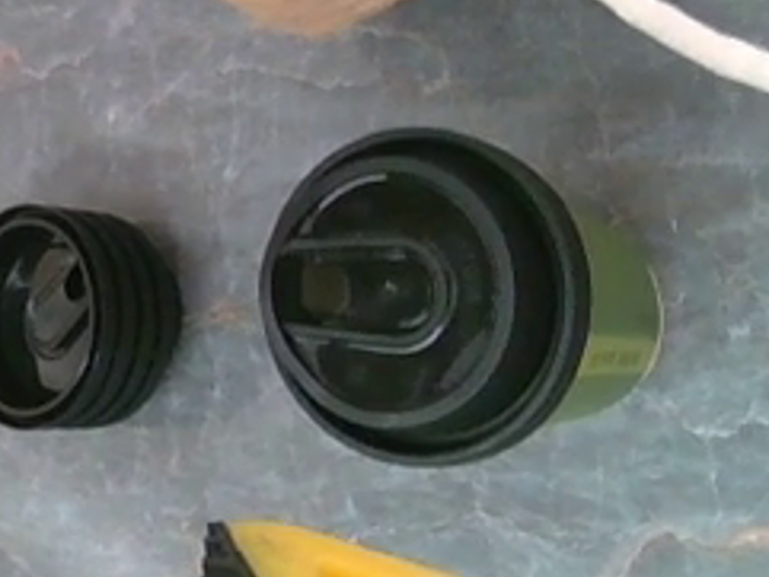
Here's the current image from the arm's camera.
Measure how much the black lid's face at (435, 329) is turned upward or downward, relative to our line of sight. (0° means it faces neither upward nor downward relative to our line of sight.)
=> 3 degrees up
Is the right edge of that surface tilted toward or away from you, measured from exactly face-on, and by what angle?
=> 29 degrees toward
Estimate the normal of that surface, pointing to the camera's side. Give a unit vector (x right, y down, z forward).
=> [-0.52, -0.08, -0.85]
